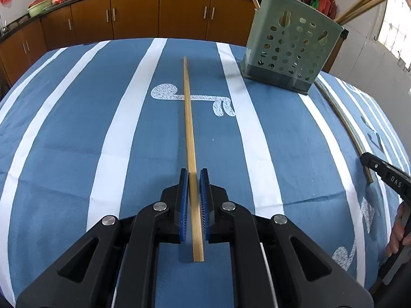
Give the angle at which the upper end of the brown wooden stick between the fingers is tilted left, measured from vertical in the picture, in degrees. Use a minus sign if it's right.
4
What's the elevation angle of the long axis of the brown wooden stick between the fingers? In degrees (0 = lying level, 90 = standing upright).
2°
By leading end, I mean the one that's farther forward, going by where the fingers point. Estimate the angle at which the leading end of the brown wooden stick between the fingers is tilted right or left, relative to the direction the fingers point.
5° left
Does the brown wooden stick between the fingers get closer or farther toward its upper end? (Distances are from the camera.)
Farther
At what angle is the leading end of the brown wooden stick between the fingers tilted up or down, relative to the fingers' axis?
34° up
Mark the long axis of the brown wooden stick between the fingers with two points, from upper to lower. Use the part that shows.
x=184, y=56 and x=199, y=261
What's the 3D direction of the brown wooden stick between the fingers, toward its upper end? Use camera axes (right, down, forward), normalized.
x=-0.11, y=-0.83, z=0.54
